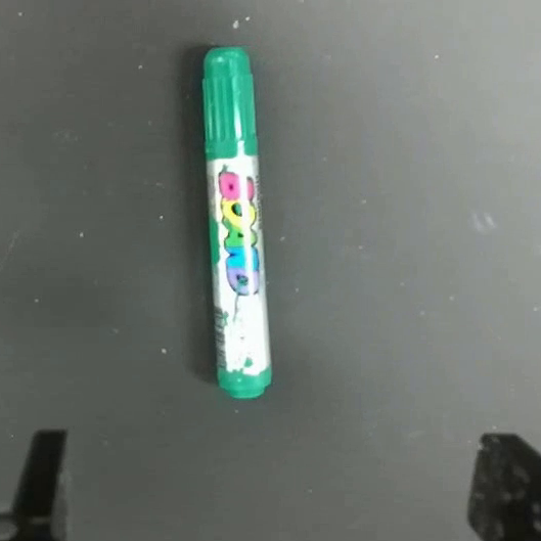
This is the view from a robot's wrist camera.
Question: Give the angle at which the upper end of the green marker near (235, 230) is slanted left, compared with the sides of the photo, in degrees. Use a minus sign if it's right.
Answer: 4

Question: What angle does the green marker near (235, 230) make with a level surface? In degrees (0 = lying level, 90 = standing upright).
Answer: 2 deg

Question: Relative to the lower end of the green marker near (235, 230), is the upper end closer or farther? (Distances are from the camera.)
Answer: Closer

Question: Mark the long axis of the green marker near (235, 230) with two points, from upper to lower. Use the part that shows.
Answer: (223, 47) and (246, 398)

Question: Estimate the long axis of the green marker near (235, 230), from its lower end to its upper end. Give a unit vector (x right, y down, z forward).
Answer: x=-0.06, y=-0.97, z=-0.22

